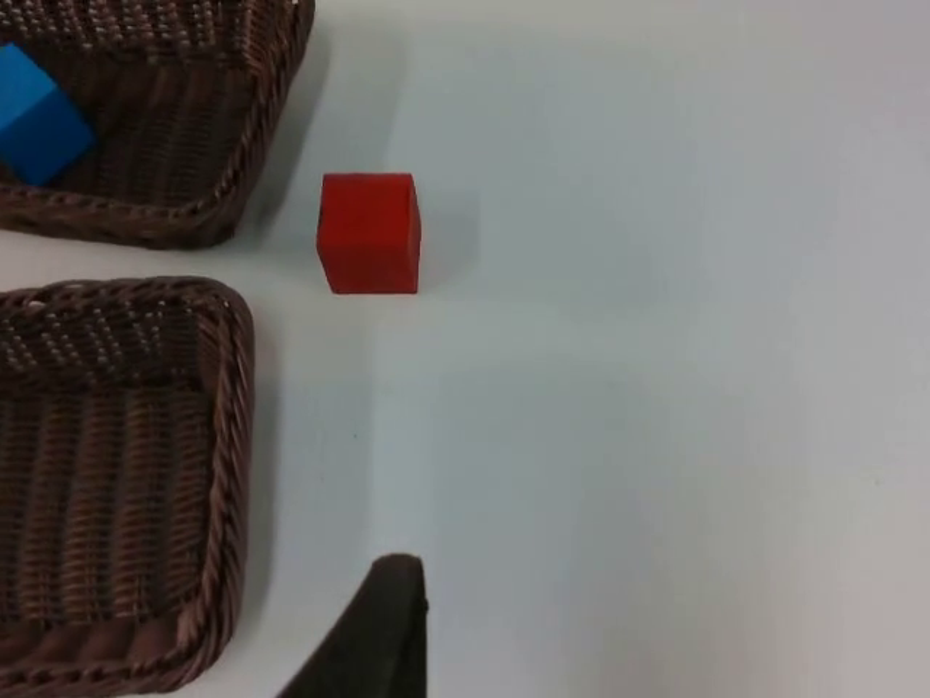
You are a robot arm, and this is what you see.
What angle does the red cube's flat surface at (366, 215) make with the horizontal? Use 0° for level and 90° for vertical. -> 0°
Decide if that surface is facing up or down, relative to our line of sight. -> up
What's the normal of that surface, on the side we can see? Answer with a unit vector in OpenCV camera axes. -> x=-0.05, y=-0.47, z=-0.88
